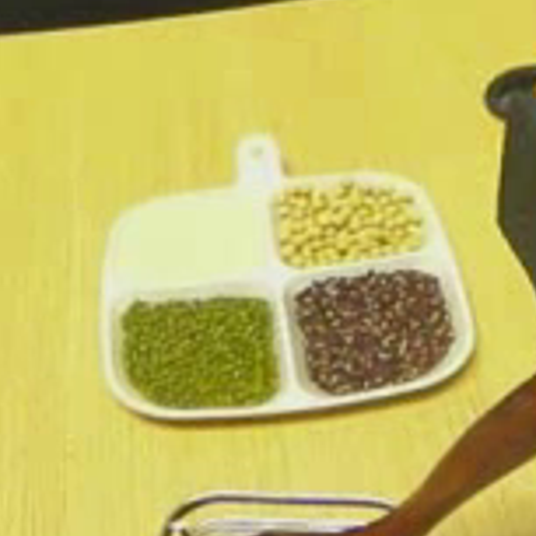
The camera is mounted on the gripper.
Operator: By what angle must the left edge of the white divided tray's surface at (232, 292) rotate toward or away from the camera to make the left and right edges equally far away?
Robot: turn it 12 degrees toward the camera
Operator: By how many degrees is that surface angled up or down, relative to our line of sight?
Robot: 33 degrees up
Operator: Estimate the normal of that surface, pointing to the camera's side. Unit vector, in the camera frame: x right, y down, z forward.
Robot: [-0.16, -0.56, -0.81]
